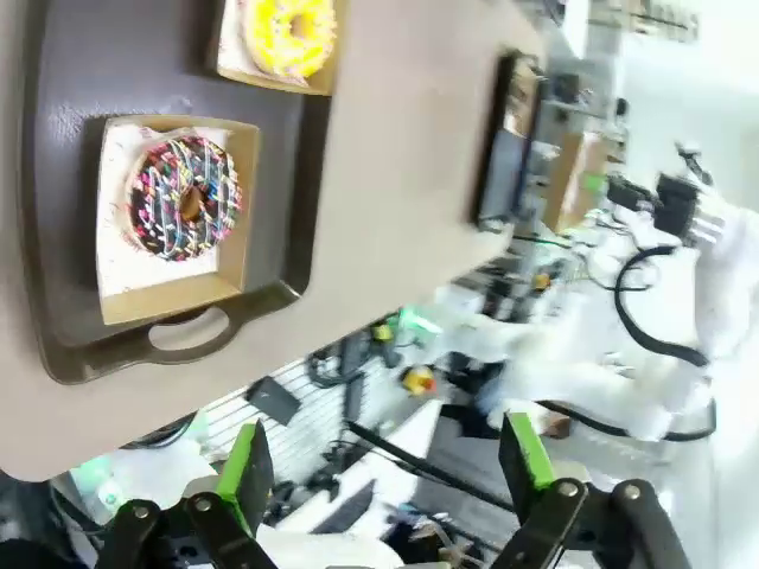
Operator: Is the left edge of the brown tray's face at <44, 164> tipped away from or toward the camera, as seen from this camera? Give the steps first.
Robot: Normal (right, down, forward): x=0.80, y=0.33, z=-0.50
Result: toward
